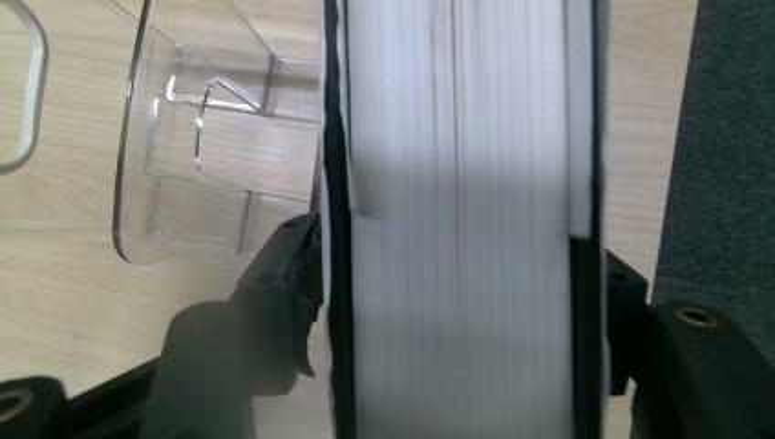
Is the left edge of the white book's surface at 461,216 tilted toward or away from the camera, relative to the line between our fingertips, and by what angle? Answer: 6° away from the camera.
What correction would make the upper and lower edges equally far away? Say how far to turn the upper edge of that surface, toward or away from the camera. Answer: Turn it 3° away from the camera.
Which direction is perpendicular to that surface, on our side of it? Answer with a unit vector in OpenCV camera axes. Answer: (-0.10, 0.05, -0.99)
